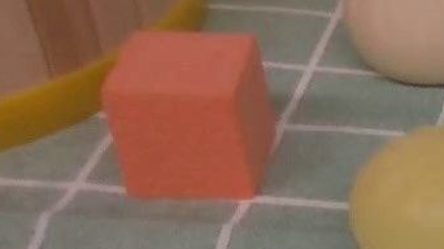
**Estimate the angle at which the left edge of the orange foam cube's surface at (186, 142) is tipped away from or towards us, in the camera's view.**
14° away from us

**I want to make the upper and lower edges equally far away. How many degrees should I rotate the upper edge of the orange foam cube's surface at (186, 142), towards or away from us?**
Turn it 34° away from us

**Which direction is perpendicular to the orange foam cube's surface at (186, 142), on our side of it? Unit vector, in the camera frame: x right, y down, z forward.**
(-0.19, 0.53, -0.83)

